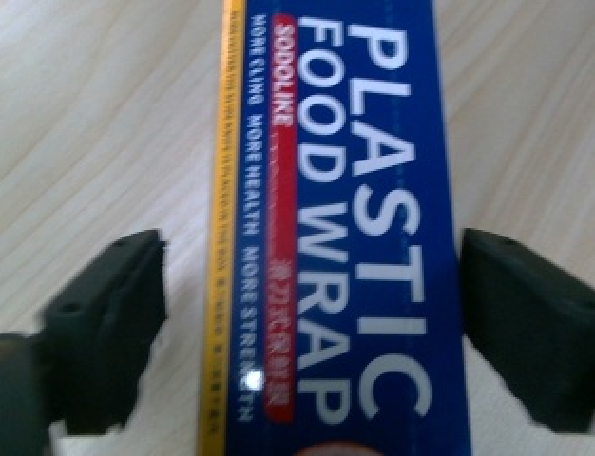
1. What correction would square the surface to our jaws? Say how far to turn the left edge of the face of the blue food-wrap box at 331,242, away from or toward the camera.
turn it 7 degrees away from the camera
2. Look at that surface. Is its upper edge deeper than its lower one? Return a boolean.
true
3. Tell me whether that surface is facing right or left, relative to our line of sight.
right
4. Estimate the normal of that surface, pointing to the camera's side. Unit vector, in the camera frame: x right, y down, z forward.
[0.18, -0.24, -0.95]
